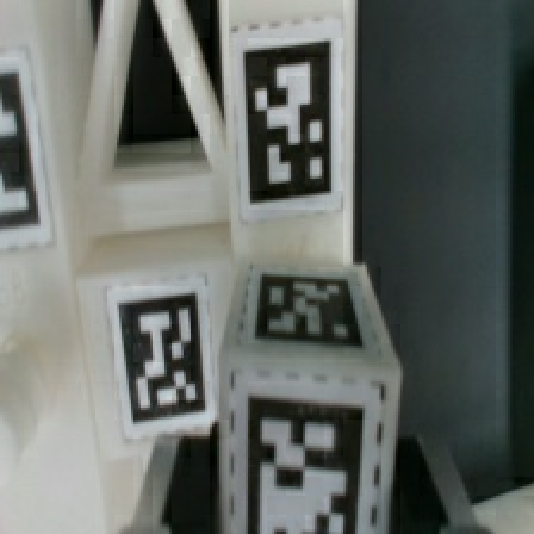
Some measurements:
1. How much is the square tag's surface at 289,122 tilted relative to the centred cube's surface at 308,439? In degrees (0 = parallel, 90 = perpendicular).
5°
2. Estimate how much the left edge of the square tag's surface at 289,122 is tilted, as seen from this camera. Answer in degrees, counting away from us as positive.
-5
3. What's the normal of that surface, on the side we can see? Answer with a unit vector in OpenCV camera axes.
[0.02, 0.32, -0.95]
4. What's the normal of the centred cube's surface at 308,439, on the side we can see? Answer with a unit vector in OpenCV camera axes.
[-0.01, 0.24, -0.97]
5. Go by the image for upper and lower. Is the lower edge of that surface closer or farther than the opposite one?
farther
